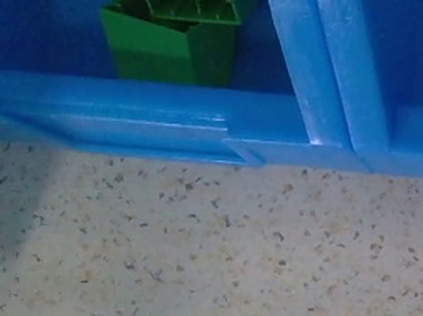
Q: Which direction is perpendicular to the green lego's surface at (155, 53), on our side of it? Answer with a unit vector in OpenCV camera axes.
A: (-0.45, 0.42, -0.78)
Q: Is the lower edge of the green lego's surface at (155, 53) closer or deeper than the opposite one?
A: deeper
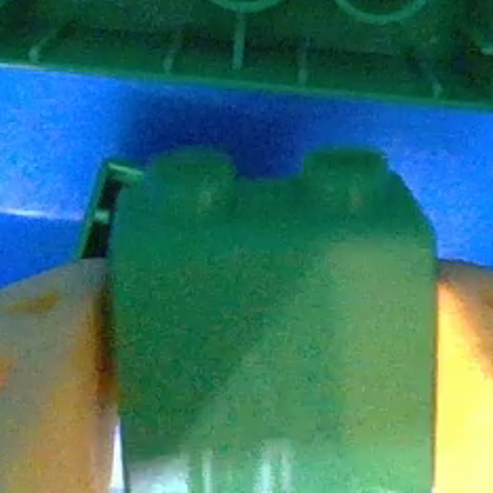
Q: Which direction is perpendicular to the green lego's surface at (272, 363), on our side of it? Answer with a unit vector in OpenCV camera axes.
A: (0.01, 0.41, -0.91)
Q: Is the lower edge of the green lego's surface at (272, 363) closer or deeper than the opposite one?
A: deeper
